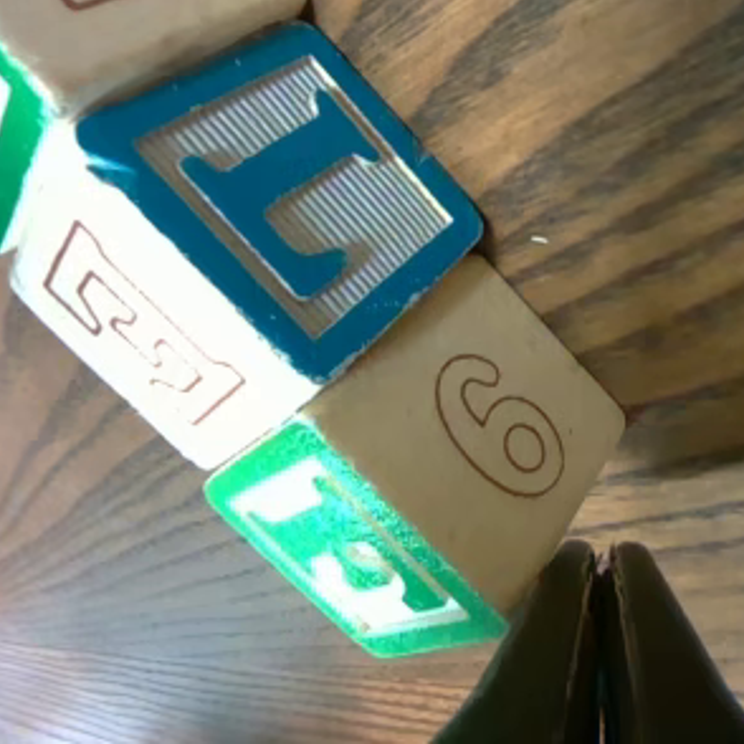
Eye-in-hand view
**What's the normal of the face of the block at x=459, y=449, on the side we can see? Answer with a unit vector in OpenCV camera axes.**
x=0.44, y=-0.27, z=-0.86

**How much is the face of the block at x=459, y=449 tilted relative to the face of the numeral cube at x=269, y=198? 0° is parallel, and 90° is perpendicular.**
2°

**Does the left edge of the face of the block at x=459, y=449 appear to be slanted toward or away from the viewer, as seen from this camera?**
toward the viewer

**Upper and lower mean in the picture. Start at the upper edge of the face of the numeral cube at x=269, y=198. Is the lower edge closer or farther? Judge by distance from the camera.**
closer

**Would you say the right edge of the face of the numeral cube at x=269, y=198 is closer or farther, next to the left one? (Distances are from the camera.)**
farther

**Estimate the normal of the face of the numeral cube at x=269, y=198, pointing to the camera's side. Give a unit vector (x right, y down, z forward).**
x=0.46, y=-0.25, z=-0.85

